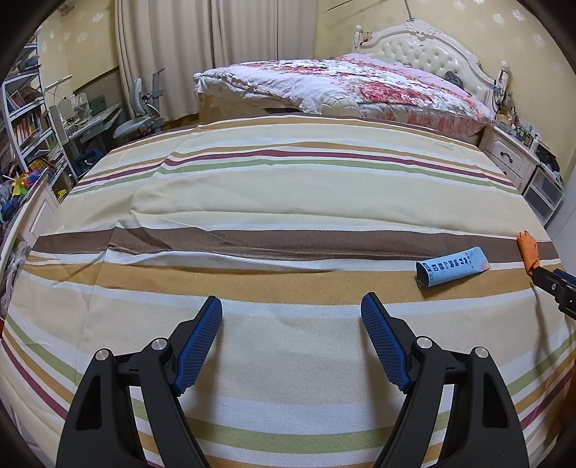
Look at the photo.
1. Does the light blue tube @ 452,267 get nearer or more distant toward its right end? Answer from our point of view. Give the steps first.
Ends: right 487,255; left 416,277
Axis, left to right (right, down, forward): [0.98, -0.08, 0.20]
Result: More distant
